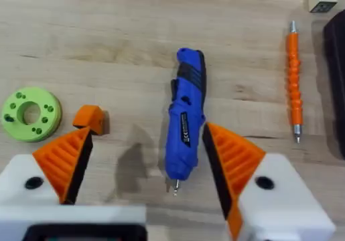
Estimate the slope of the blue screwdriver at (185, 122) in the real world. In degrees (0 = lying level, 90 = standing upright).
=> 3 degrees
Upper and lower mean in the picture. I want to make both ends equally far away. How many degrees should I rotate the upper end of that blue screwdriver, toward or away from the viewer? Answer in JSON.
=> {"turn": "toward", "degrees": 16}
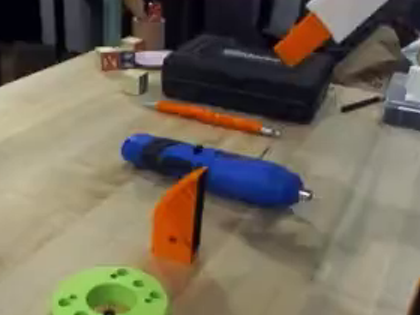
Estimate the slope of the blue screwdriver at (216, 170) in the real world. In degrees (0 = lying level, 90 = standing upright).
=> 1 degree
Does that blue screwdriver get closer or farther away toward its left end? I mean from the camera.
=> farther away
